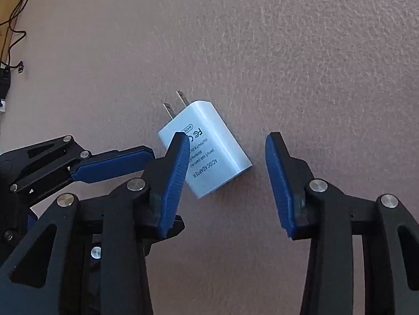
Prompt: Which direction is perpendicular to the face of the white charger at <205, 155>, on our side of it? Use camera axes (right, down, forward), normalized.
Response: (-0.45, 0.12, -0.89)

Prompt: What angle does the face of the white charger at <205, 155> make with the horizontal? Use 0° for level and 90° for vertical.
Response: 2°.

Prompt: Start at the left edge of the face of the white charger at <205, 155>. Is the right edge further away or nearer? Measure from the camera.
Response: Nearer.

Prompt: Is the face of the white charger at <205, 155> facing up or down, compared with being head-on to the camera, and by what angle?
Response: Down by 7°.

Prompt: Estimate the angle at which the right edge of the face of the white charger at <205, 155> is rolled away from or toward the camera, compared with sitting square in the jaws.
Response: Toward by 23°.

